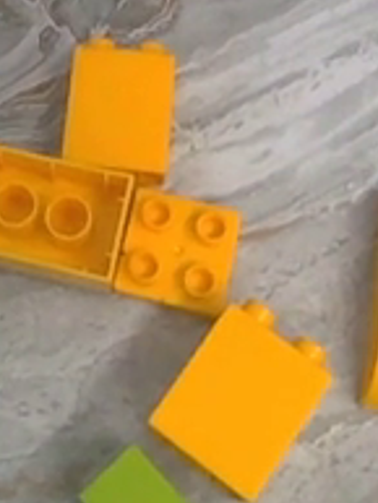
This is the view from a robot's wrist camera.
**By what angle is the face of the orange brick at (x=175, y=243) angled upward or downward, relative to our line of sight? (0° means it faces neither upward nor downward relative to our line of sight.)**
upward by 9°

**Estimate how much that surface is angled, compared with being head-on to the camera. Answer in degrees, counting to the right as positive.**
8

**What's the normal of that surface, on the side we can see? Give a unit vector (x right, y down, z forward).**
x=0.15, y=-0.14, z=-0.98

